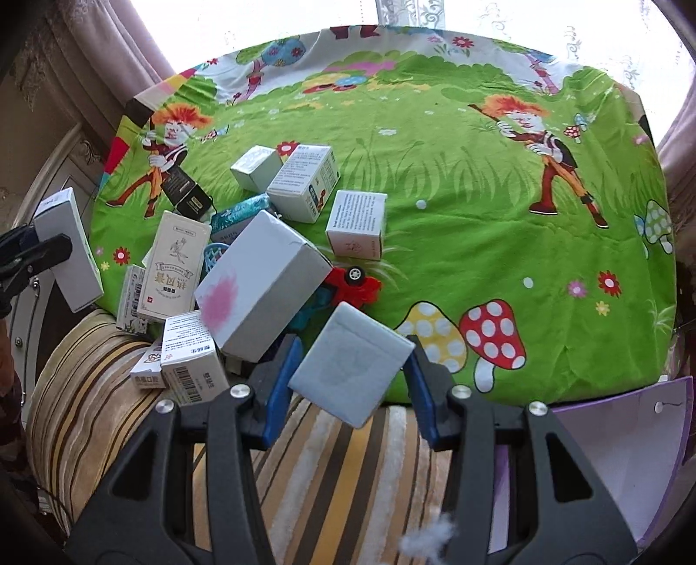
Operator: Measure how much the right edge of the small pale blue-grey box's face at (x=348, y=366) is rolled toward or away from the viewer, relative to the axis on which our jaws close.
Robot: 0°
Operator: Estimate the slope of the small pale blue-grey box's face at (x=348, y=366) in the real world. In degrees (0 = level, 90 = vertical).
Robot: 16°
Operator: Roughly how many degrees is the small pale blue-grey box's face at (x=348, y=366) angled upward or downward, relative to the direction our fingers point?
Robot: 27° up
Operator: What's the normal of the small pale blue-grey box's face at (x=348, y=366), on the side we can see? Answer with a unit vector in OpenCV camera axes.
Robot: x=-0.01, y=-0.17, z=-0.98
